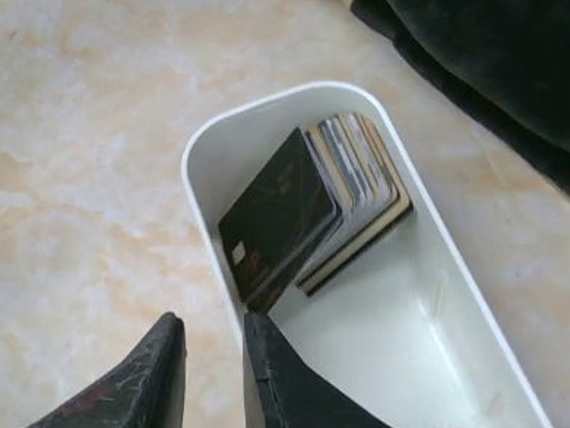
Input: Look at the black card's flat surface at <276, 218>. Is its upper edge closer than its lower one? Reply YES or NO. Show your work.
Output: Normal (right, down, forward): x=-0.73, y=-0.16, z=-0.66
Result: NO
